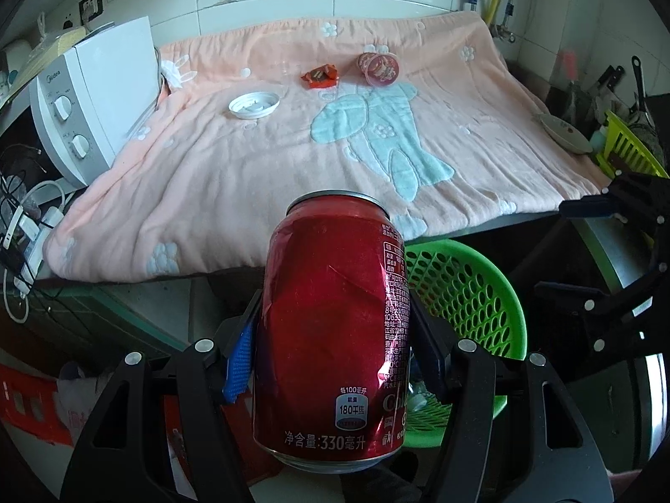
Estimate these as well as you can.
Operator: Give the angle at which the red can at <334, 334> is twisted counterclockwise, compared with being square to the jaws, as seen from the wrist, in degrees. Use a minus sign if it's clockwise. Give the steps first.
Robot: Ends: upper <345, 191>; lower <322, 472>
Axis, lower to upper (right, down, forward): x=0.08, y=-0.92, z=0.38
Fingers: x=-0.01, y=-0.35, z=0.94
Result: -6
